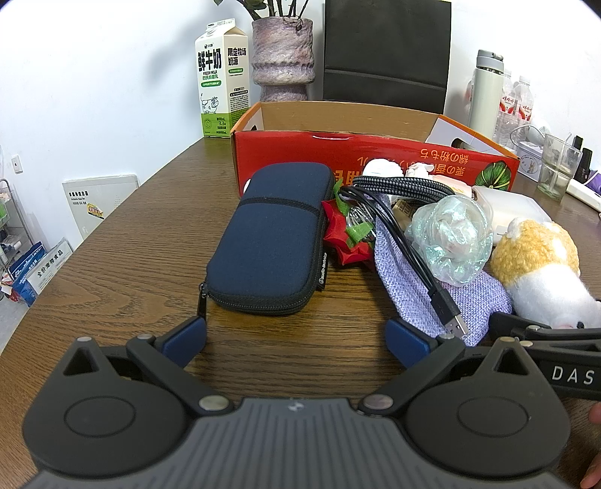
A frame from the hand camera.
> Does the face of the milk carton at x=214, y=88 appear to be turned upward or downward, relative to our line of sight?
Downward.
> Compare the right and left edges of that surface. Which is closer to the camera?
The right edge.
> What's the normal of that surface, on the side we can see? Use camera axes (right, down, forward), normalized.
[-0.44, 0.53, -0.73]
